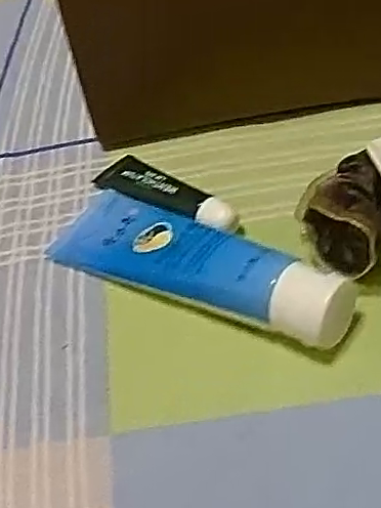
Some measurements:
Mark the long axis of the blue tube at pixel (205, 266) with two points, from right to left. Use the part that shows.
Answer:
(352, 318) and (59, 214)
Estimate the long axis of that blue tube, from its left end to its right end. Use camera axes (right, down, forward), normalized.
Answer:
(0.72, 0.25, -0.65)
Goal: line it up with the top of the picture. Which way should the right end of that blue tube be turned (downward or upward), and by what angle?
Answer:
Turn it up by 20°
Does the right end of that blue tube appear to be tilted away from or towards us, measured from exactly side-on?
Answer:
Towards
